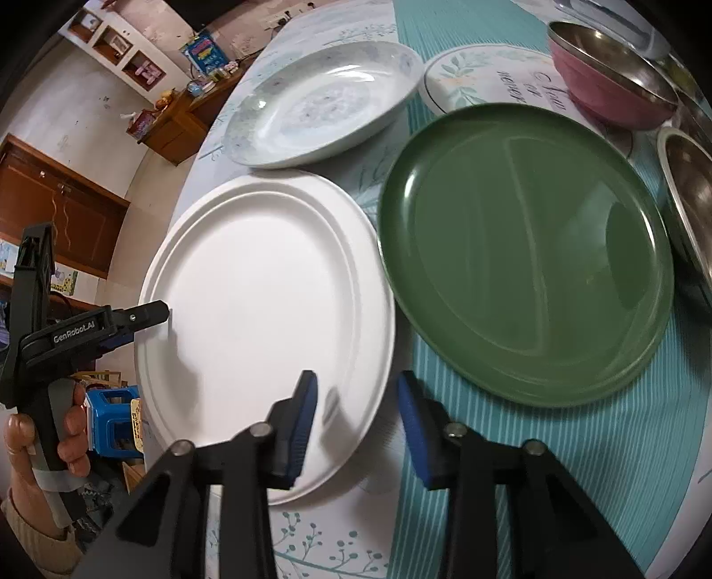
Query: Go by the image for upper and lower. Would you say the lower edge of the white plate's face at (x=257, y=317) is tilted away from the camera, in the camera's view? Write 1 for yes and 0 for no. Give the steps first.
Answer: Normal (right, down, forward): x=-0.32, y=-0.27, z=-0.91
Result: 0
